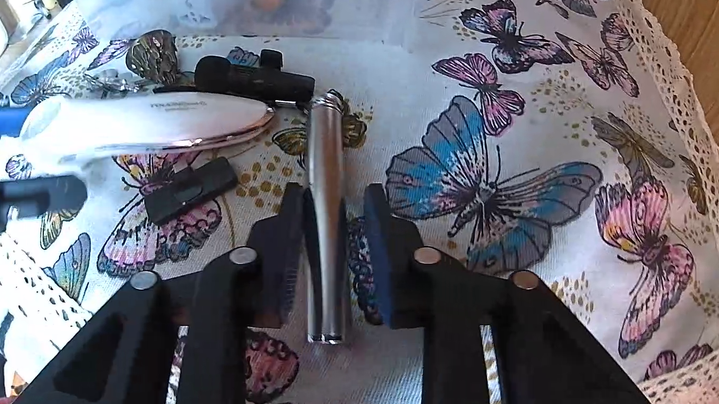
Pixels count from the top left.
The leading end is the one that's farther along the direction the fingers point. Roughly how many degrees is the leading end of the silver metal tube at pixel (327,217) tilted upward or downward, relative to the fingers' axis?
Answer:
Upward by 39 degrees
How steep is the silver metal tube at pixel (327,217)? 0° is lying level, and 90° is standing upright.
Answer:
3 degrees
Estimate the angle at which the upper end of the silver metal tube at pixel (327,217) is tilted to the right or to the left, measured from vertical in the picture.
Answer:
To the left by 2 degrees
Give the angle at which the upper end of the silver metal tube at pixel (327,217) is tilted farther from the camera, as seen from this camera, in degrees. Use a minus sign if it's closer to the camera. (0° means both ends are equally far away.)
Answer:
21
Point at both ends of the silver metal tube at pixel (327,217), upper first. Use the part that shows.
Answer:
(323,90) and (330,343)
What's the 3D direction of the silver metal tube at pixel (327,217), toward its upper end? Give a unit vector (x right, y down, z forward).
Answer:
(-0.07, -0.93, 0.35)
